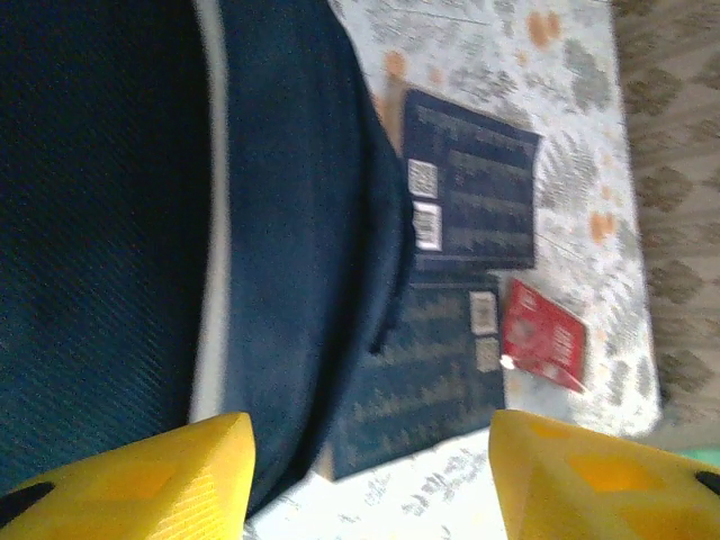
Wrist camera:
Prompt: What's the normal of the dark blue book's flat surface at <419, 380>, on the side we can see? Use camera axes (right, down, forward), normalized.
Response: x=0.62, y=-0.08, z=-0.78

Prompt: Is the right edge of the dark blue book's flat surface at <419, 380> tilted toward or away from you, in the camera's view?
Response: Away

